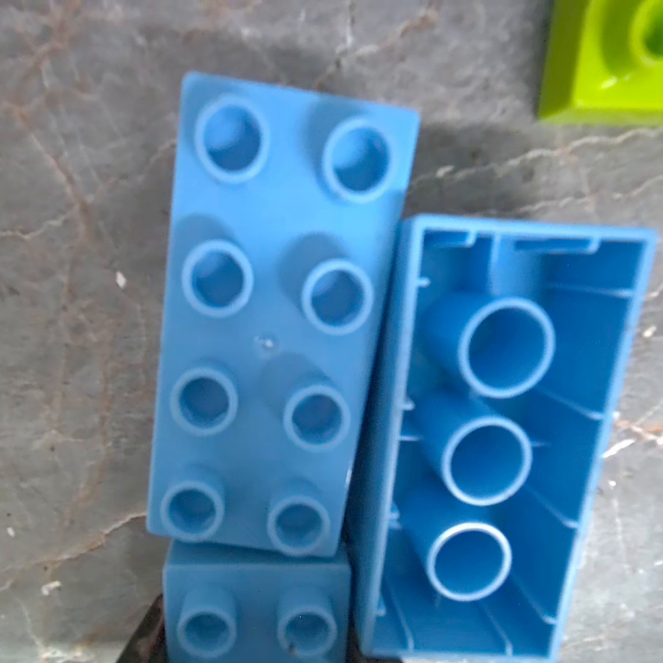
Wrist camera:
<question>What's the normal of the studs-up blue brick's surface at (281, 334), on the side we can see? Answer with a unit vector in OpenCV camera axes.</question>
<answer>(0.14, 0.12, -0.98)</answer>
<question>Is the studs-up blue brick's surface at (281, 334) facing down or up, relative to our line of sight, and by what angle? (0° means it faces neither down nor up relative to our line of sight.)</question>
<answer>7° down</answer>
